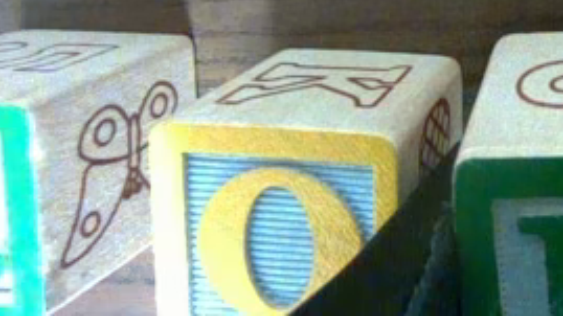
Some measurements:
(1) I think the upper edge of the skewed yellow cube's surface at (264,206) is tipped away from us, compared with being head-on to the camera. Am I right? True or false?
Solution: false
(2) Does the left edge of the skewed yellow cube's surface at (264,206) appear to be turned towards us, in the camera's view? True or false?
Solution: false
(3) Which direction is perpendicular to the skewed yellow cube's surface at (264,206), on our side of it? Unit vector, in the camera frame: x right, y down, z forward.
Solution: x=-0.40, y=0.38, z=-0.84
